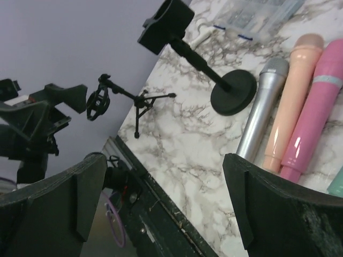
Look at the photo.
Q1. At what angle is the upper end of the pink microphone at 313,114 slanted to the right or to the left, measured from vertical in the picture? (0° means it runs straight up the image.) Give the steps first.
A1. Ends: upper 340,38; lower 290,181
Result: To the right by 19°.

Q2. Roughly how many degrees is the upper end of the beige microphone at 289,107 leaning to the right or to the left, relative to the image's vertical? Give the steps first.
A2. Ends: upper 311,34; lower 269,171
Result: To the right by 17°.

